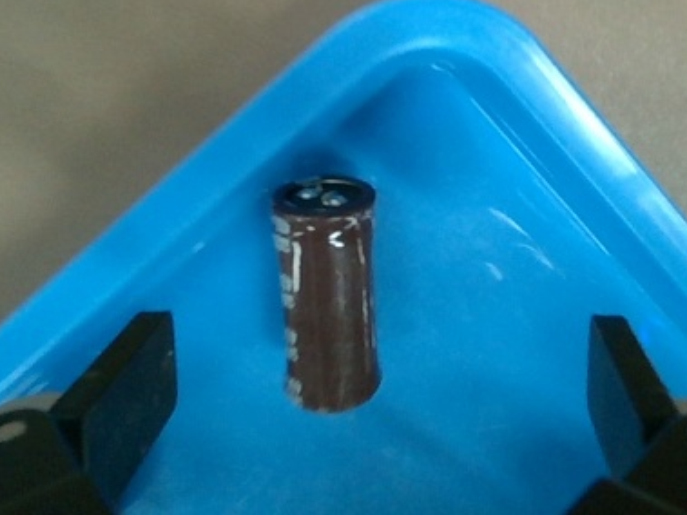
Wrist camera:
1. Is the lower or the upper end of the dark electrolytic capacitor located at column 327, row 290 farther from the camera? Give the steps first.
Ends: upper column 320, row 176; lower column 335, row 413
Axis, lower to upper (right, down, forward): x=-0.06, y=-0.91, z=-0.42
Result: The lower end
